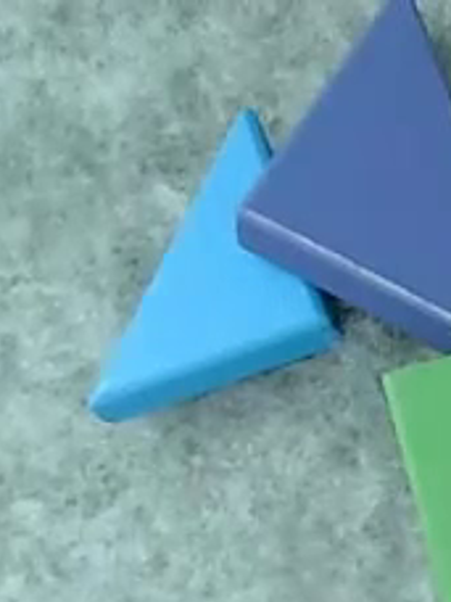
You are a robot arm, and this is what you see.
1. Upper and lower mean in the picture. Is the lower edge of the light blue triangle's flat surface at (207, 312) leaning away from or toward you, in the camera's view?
Toward me
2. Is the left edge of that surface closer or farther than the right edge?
Farther
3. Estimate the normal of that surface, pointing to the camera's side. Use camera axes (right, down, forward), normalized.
(-0.32, -0.47, -0.82)
